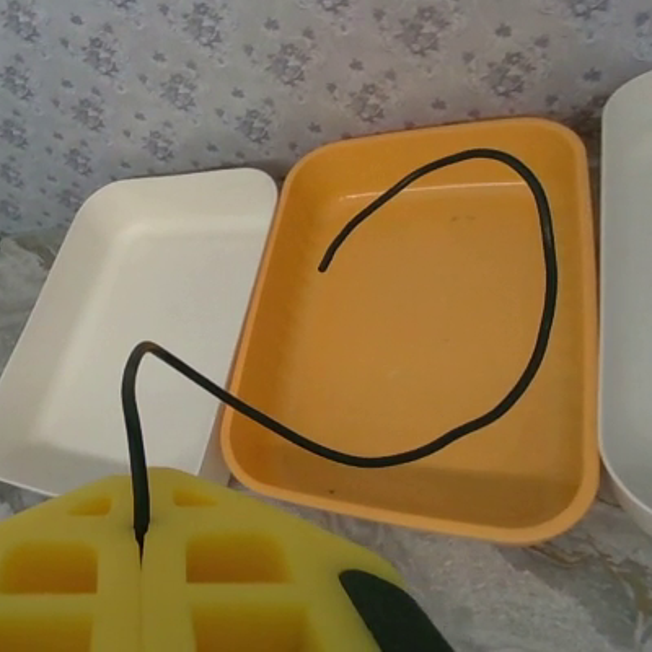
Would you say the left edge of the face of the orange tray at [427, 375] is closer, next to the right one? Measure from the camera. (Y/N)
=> N
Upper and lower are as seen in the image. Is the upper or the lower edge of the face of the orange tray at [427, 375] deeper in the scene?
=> Upper
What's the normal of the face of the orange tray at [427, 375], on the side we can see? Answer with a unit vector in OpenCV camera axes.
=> [-0.27, -0.49, -0.83]
